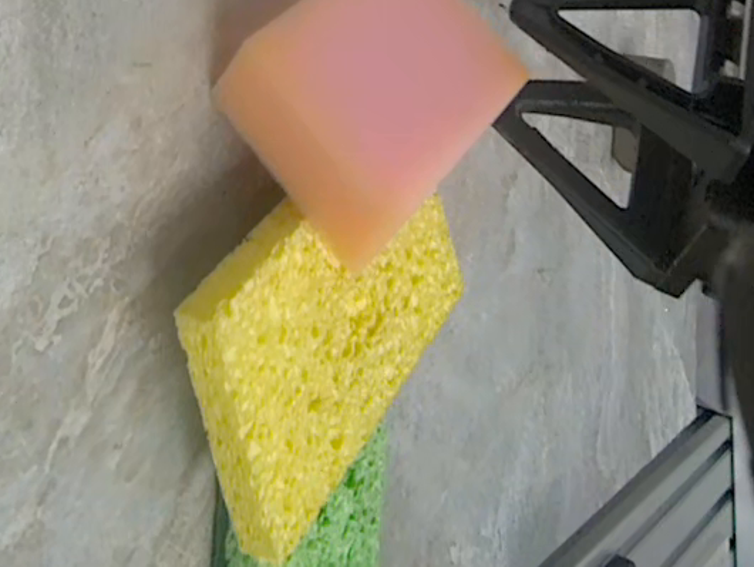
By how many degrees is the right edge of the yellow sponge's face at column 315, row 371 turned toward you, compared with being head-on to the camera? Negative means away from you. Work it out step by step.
Normal (right, down, forward): x=0.81, y=0.16, z=-0.56
Result: -53
